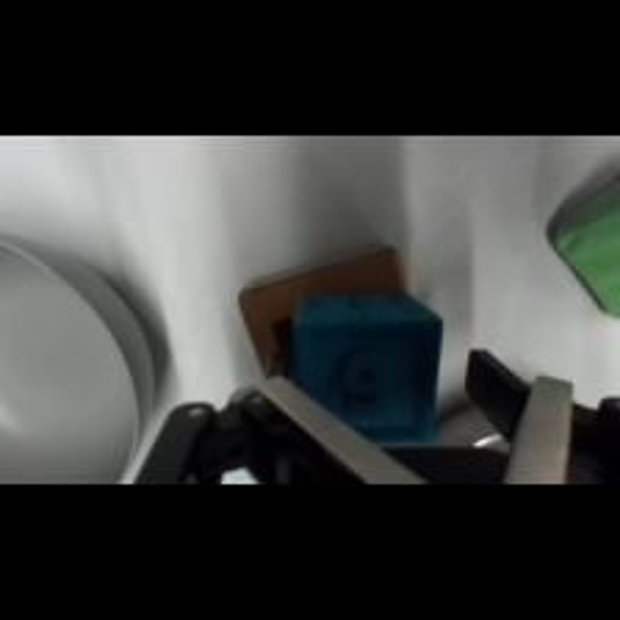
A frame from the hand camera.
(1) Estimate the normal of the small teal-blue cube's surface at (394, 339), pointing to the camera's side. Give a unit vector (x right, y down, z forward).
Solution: x=0.01, y=0.24, z=-0.97
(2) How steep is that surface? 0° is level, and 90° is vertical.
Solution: 2 degrees
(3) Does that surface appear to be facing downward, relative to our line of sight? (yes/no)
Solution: yes
